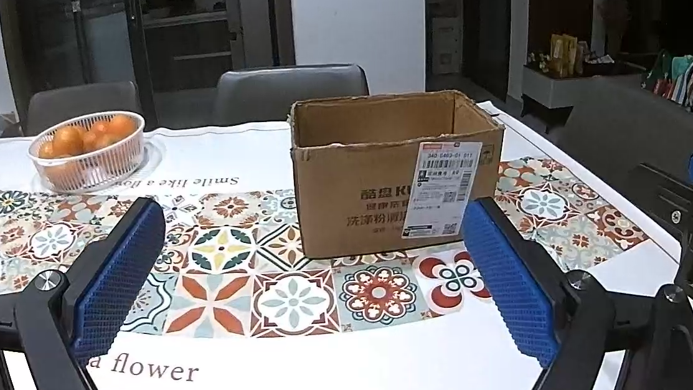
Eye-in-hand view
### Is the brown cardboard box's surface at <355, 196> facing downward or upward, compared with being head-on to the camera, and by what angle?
down by 34°

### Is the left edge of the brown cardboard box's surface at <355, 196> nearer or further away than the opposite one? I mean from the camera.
nearer

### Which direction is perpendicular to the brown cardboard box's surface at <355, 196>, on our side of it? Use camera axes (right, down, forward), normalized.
x=0.11, y=0.55, z=-0.83

